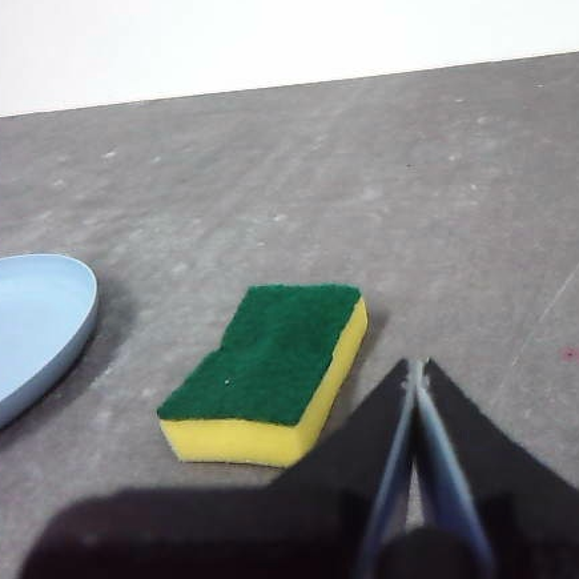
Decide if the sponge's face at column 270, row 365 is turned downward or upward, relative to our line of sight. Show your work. Normal (right, down, forward): (-0.26, -0.80, -0.54)
Result: upward
